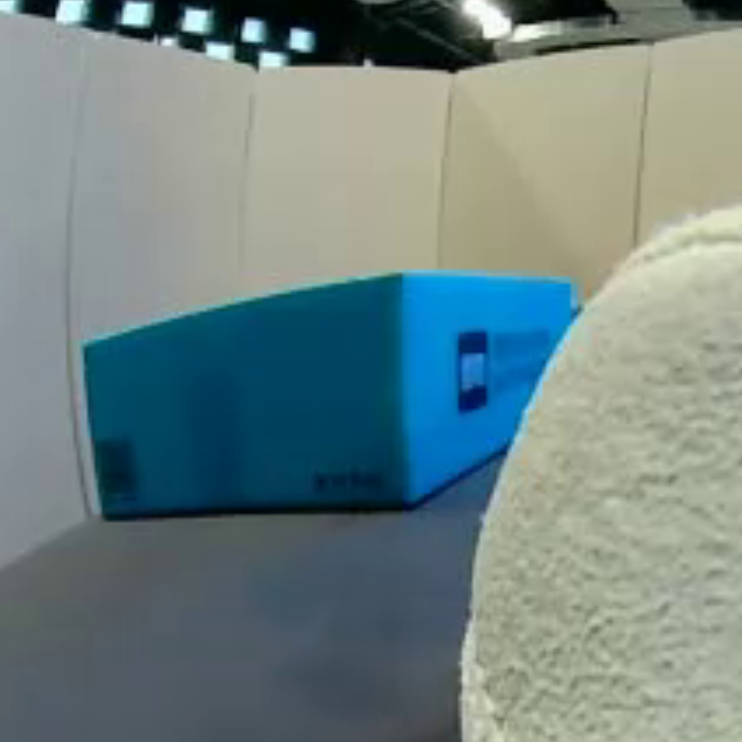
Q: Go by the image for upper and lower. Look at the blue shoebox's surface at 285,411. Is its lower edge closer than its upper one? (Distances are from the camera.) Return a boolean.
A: false
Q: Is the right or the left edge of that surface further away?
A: the left edge
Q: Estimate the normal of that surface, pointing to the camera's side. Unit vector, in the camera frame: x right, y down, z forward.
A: (-0.49, 0.14, -0.86)
